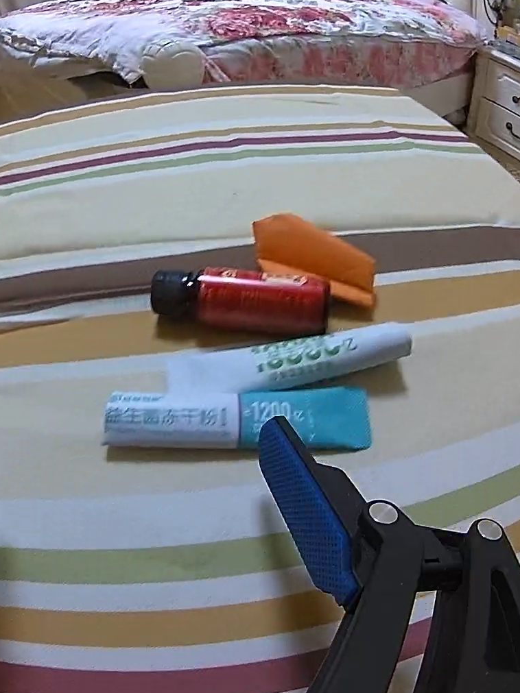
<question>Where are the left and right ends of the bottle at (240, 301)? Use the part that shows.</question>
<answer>(150, 290) and (328, 313)</answer>
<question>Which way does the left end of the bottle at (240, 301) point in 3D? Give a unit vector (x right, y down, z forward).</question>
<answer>[-0.99, -0.15, 0.05]</answer>
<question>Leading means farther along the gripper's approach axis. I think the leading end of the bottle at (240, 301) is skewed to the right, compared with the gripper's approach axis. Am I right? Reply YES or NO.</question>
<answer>NO</answer>
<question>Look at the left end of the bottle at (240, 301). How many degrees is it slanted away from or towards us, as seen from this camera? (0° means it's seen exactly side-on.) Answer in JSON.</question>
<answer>{"direction": "away", "degrees": 6}</answer>
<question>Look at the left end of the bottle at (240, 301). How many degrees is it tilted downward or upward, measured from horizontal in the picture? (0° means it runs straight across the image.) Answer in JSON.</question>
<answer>{"direction": "up", "degrees": 7}</answer>
